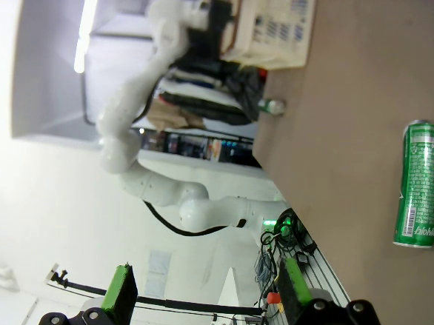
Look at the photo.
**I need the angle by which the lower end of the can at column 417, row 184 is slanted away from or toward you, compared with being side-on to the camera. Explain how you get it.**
Ends: lower column 410, row 246; upper column 416, row 121
Axis, upper to lower (right, down, forward): x=-0.14, y=0.98, z=-0.16
Result: toward by 10 degrees

